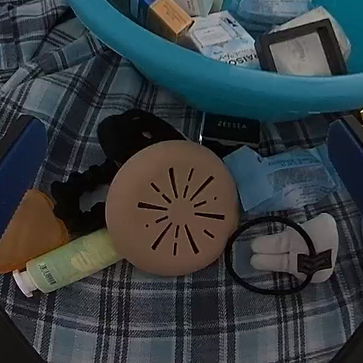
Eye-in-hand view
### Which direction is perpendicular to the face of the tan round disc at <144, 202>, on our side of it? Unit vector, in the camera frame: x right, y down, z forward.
[0.44, 0.10, -0.89]

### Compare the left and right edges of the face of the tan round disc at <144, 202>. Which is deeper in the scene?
the right edge

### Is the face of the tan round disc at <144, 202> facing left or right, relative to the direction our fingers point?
right

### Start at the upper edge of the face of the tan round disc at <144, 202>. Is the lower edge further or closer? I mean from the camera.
further

